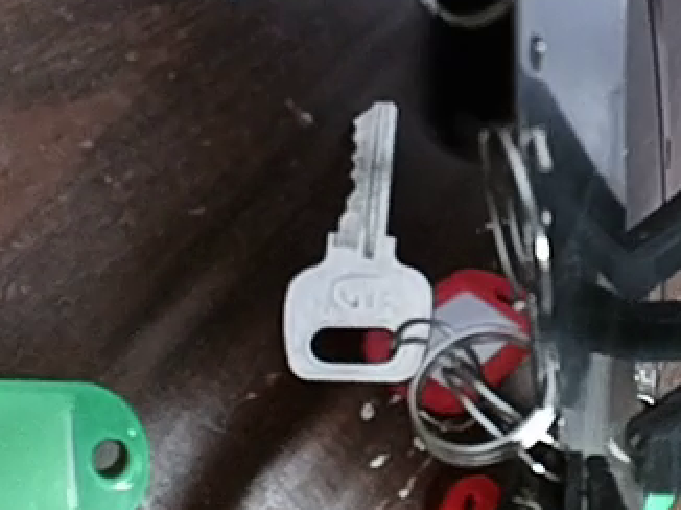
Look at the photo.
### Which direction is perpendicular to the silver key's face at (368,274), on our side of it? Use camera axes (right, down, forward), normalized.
x=0.40, y=-0.18, z=-0.90

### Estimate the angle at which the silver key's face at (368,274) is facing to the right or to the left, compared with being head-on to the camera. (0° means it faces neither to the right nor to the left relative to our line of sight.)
Right by 26 degrees

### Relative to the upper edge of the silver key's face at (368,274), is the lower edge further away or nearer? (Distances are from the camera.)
Nearer

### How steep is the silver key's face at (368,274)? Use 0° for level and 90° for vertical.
14 degrees

